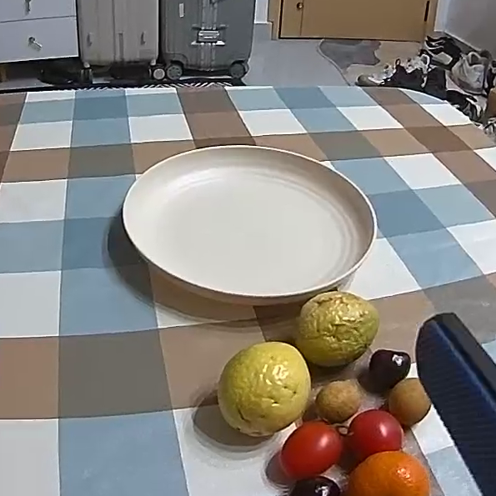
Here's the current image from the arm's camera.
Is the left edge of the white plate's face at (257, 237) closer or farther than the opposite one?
closer
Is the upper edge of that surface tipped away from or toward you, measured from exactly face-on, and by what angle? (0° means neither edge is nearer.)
away from me by 50°
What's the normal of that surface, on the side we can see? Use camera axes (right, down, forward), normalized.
[0.09, -0.75, -0.65]
